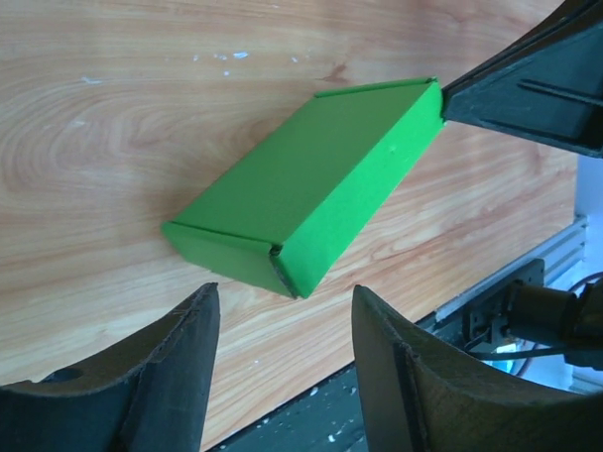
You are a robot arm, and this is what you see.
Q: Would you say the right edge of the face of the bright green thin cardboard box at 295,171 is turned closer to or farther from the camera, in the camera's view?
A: Closer
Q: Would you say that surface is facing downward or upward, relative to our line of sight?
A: Up
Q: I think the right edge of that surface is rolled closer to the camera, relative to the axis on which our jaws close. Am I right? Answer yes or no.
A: Yes
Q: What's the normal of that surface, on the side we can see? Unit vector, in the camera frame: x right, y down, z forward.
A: (-0.39, -0.75, -0.54)
